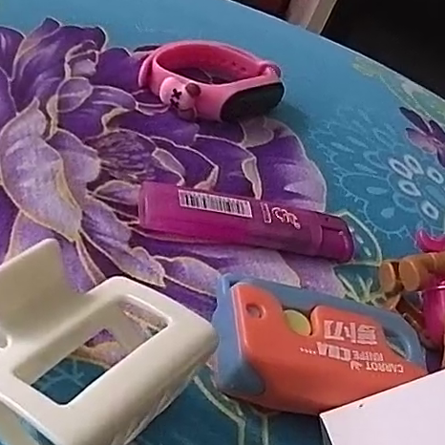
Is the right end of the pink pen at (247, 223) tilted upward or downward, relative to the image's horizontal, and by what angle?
Down by 8°
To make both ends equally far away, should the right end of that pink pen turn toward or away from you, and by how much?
Turn it toward me by 22°
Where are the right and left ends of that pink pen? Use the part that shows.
(355, 242) and (137, 210)
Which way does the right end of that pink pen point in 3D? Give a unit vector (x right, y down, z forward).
x=0.94, y=0.11, z=0.33
